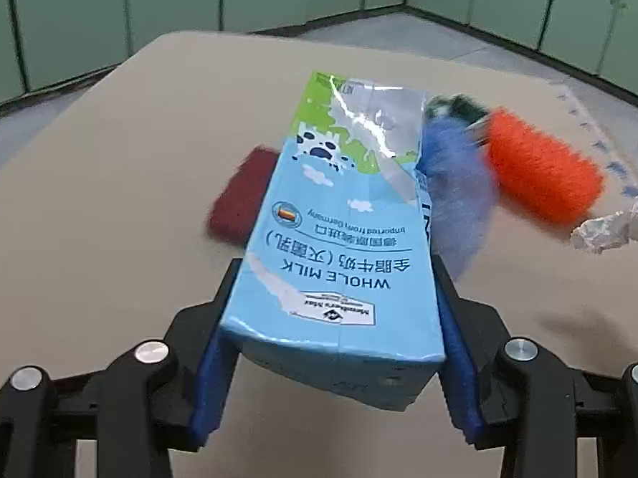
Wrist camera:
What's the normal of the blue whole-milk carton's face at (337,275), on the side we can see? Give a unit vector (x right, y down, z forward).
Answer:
[0.13, -0.71, -0.70]
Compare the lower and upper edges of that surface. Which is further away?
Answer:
Upper.
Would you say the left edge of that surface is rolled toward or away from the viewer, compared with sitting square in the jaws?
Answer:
Toward.
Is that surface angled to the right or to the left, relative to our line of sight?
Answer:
Right.
